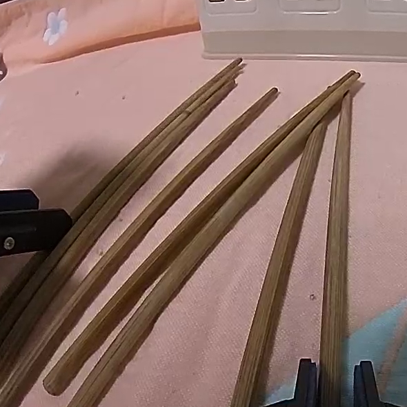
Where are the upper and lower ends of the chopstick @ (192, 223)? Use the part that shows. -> (353, 69) and (50, 393)
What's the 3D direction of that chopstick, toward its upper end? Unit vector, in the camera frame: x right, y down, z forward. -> [0.62, -0.63, 0.48]
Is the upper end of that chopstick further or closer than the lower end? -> Further
